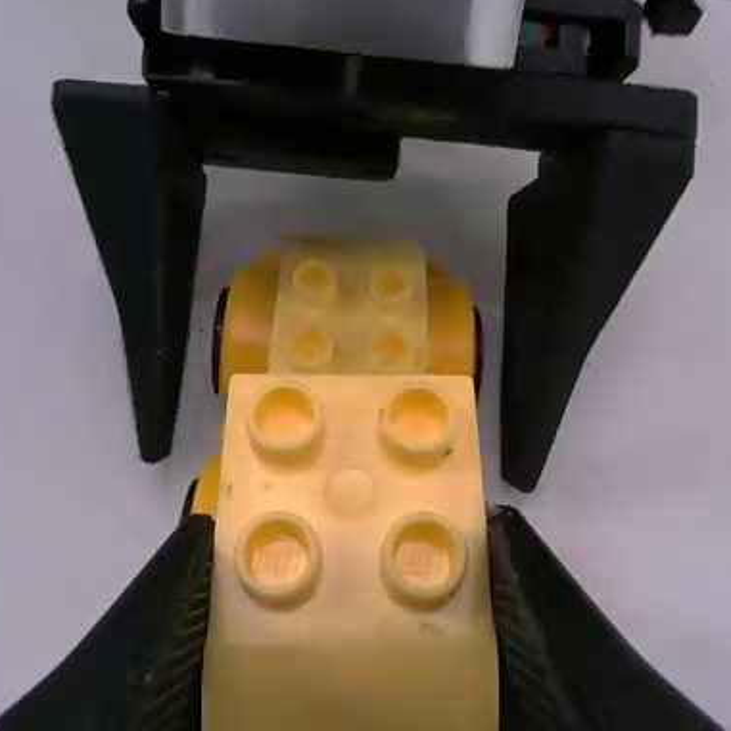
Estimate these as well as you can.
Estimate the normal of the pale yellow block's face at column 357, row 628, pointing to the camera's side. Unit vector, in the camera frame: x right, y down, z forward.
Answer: [0.03, -0.40, -0.91]
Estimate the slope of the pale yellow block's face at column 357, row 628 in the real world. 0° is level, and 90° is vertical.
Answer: 5 degrees
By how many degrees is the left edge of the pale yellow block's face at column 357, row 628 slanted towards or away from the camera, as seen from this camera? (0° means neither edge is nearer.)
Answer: 1 degree towards the camera
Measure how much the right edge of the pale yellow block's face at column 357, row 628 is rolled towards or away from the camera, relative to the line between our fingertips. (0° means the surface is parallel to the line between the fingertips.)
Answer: 1 degree away from the camera
